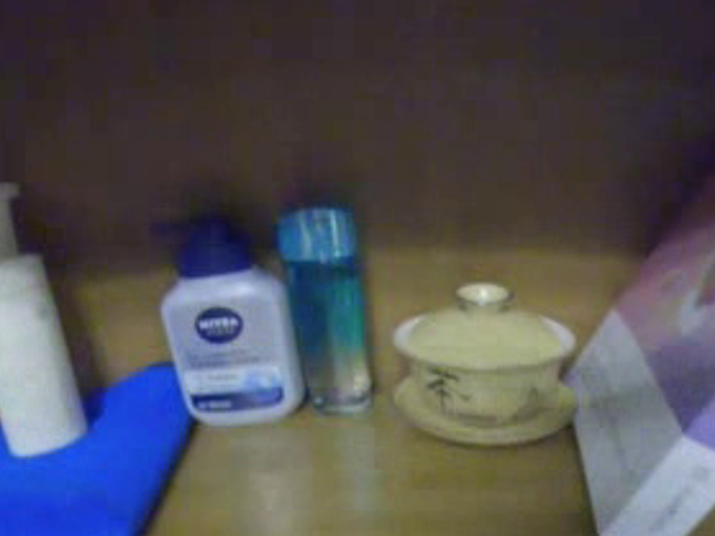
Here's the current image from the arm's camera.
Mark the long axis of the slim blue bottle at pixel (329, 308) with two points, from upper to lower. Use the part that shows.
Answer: (314, 204) and (344, 416)
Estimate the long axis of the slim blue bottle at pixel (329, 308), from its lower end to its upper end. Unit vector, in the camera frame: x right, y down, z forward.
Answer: (-0.08, -0.90, -0.43)
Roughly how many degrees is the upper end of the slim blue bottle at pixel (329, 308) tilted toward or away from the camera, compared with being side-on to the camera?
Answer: 30° toward the camera.
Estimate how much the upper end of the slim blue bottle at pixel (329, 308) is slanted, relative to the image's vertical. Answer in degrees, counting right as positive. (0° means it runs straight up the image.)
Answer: -8
